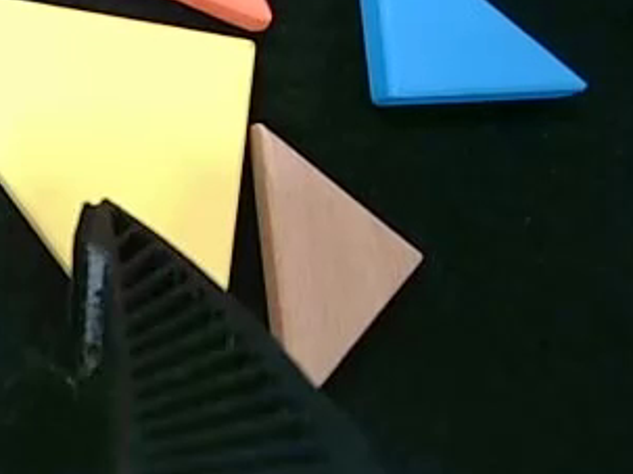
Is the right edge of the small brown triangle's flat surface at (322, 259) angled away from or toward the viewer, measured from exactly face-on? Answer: away
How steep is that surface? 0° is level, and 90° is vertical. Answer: 1°
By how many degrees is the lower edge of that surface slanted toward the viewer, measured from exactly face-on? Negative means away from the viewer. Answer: 1
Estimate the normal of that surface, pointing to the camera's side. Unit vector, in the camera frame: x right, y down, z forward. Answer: x=0.35, y=-0.03, z=-0.93
